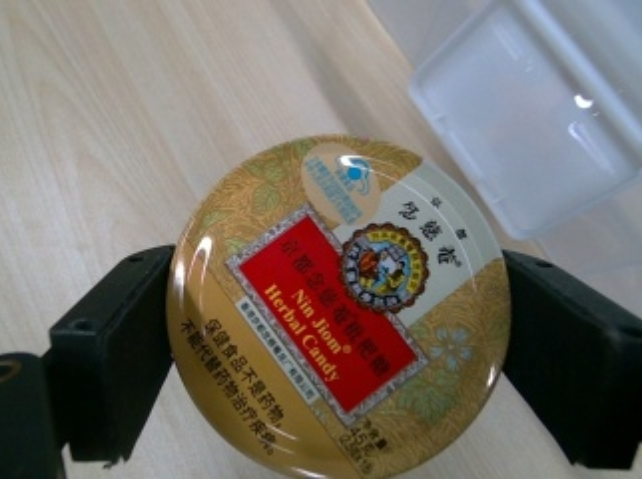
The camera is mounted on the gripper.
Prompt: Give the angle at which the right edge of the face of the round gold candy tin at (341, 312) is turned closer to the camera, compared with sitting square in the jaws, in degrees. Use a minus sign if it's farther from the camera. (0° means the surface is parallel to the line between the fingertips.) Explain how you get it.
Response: Normal (right, down, forward): (0.07, -0.11, -0.99)
Line between the fingertips: (1.00, 0.01, 0.08)
Result: 1

